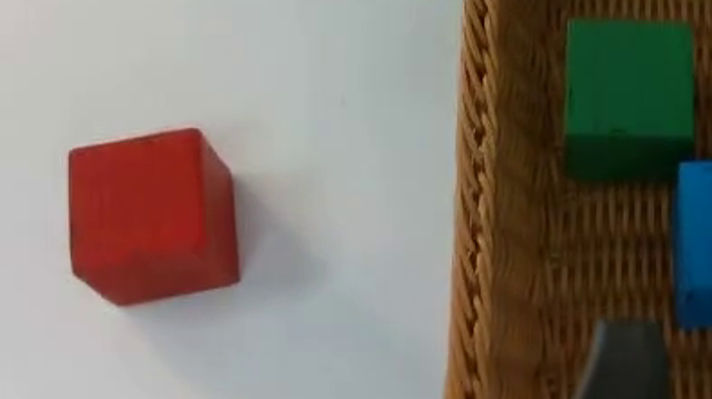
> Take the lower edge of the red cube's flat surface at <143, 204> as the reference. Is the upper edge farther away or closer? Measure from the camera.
Farther away
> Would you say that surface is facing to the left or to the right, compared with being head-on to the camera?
To the left
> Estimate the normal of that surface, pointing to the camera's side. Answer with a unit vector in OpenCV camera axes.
(-0.15, -0.37, -0.92)
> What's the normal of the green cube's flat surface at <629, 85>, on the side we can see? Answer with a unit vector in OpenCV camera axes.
(-0.16, -0.34, -0.93)
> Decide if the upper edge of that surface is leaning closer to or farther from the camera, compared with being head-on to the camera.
Farther from the camera
